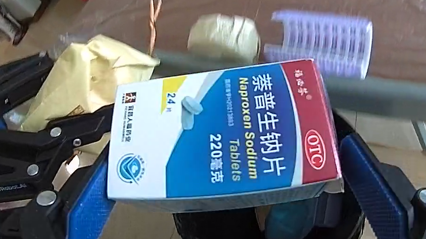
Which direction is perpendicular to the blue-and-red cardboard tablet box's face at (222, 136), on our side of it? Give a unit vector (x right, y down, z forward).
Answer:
[-0.20, -0.35, -0.92]
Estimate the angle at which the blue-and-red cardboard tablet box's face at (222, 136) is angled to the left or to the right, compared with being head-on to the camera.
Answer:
10 degrees left
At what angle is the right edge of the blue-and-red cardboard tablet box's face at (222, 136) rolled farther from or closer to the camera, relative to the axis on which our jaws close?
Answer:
7 degrees closer
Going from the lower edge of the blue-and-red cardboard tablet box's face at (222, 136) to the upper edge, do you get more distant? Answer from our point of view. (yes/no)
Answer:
Yes
